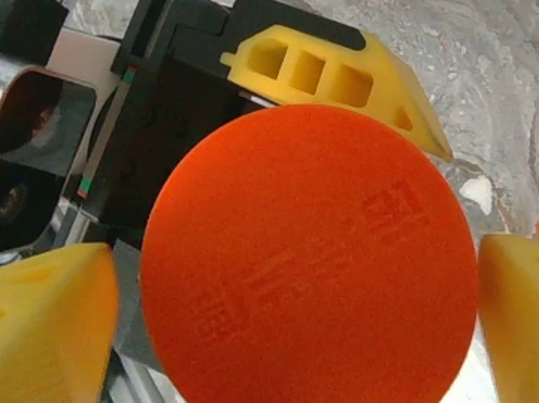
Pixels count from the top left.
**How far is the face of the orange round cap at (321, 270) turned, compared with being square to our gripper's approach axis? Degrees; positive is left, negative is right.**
6

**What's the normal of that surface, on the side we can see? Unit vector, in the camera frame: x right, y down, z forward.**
[-0.12, 0.06, -0.99]

